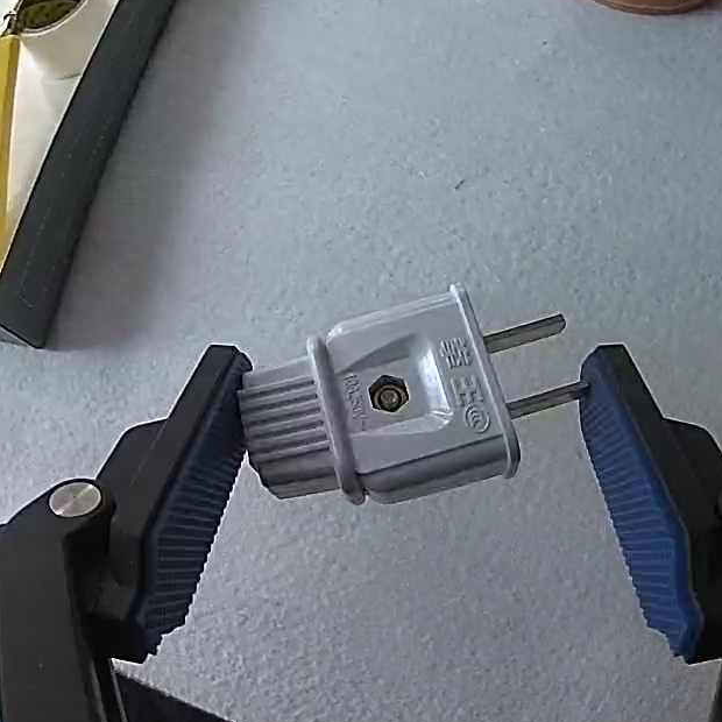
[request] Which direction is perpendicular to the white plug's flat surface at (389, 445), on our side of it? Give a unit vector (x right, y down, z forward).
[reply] x=-0.19, y=-0.31, z=-0.93
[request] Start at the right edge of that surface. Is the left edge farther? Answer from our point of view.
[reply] yep
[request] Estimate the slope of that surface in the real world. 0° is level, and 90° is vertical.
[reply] 1°
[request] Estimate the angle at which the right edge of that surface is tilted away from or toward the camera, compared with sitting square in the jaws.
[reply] 7° toward
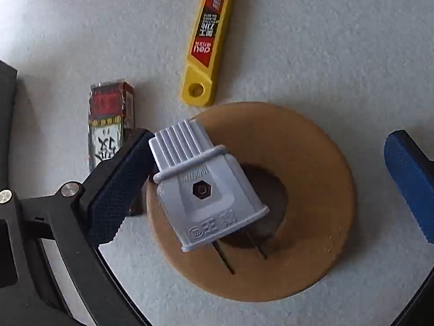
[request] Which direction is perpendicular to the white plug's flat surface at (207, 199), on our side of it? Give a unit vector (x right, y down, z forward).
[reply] x=-0.23, y=-0.06, z=-0.97
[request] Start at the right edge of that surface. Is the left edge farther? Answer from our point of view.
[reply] yep
